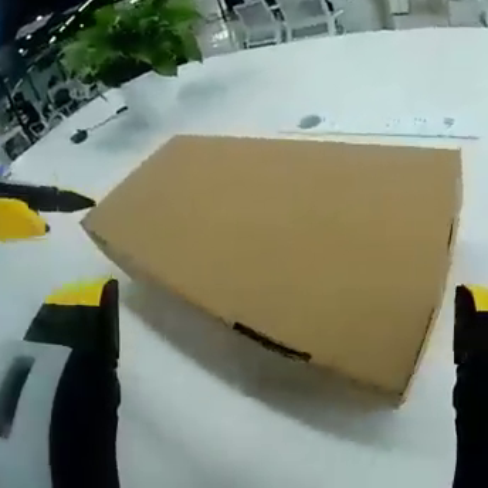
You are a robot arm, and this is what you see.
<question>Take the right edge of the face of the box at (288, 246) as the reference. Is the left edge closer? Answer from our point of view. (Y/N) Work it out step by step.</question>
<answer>Normal (right, down, forward): [-0.35, -0.63, -0.69]
Result: N</answer>
